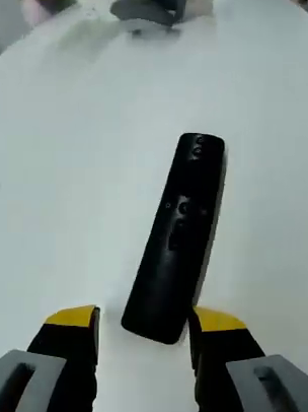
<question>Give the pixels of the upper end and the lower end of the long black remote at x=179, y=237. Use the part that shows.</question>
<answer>x=205, y=134 and x=146, y=338</answer>
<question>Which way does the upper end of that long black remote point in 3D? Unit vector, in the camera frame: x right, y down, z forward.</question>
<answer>[0.30, -0.90, 0.32]</answer>
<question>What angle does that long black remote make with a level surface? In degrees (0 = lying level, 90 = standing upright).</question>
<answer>1 degree</answer>
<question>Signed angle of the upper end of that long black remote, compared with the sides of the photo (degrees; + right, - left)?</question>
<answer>16</answer>
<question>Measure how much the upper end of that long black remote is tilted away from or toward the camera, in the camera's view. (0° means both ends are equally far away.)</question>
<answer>17 degrees away</answer>
